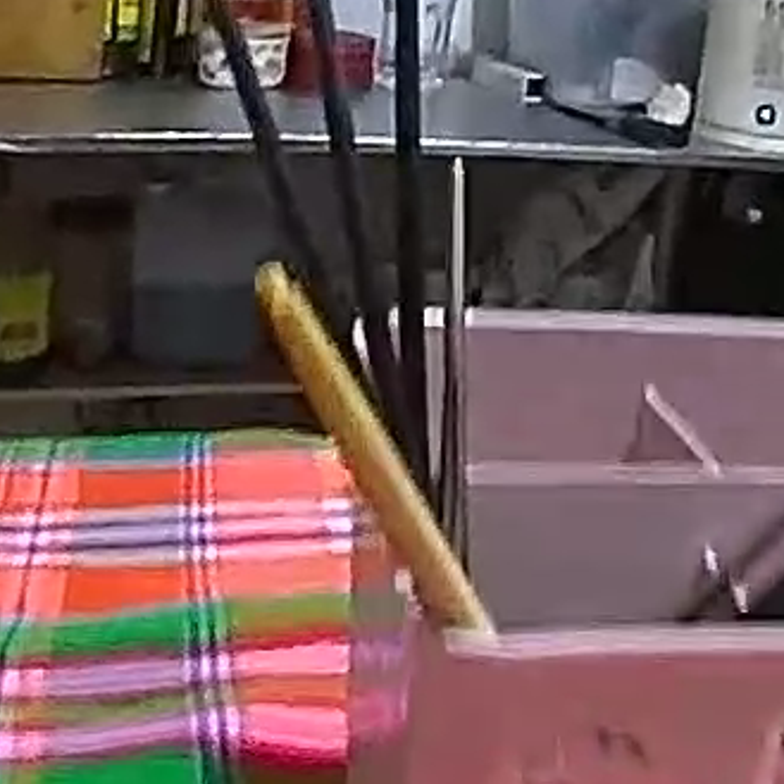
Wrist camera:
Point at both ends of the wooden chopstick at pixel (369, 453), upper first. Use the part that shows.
(263, 264) and (476, 642)
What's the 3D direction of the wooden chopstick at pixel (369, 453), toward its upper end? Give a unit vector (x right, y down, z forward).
x=-0.45, y=-0.83, z=-0.34
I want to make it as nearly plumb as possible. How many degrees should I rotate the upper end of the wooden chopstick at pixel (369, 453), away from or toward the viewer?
turn it 2° away from the viewer
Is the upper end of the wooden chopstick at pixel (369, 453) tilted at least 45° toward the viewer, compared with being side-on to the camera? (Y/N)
N
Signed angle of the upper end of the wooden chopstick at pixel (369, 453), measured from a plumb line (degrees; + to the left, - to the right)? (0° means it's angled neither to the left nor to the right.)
31
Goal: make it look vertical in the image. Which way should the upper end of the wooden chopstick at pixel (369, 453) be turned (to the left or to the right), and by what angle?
turn it 29° to the right
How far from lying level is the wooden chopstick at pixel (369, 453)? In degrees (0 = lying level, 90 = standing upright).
59°
